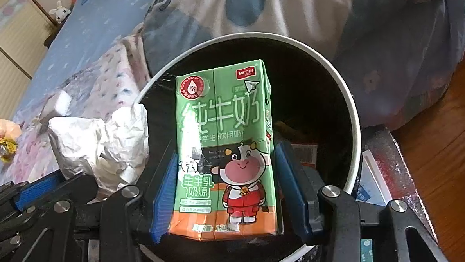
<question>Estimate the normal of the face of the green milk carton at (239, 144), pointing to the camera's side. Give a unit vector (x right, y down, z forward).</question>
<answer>(-0.25, -0.28, -0.93)</answer>
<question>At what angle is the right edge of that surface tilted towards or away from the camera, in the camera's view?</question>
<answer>Towards the camera by 13°</answer>
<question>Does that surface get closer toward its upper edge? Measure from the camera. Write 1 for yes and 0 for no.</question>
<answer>0</answer>
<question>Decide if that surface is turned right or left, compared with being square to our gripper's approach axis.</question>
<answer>Left</answer>
